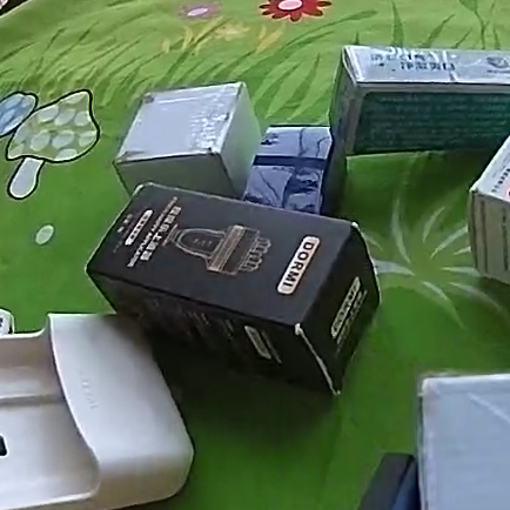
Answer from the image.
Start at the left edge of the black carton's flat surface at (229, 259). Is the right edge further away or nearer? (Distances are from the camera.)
Nearer
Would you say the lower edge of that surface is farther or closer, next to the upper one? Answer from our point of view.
Closer
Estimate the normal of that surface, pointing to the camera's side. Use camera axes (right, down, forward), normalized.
(-0.32, -0.61, -0.73)
